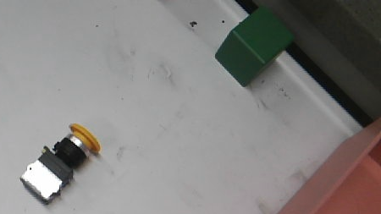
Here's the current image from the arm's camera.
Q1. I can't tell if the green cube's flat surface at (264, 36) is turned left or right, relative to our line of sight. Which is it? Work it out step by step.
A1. Normal (right, down, forward): (0.26, -0.37, -0.89)
Result: right

